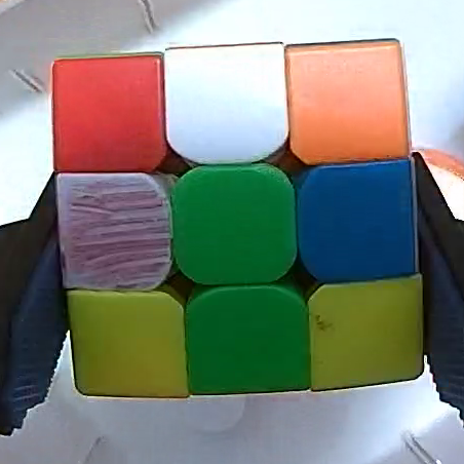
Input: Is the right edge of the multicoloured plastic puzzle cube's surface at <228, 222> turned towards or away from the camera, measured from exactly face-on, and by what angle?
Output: Towards by 1 deg.
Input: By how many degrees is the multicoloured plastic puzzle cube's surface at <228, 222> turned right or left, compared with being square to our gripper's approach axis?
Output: Left by 2 deg.
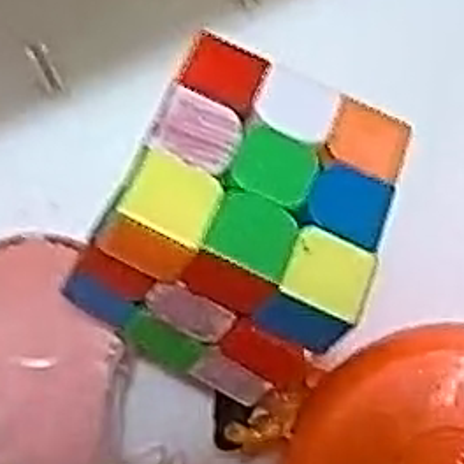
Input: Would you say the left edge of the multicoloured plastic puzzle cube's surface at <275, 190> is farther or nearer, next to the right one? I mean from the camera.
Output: Nearer.
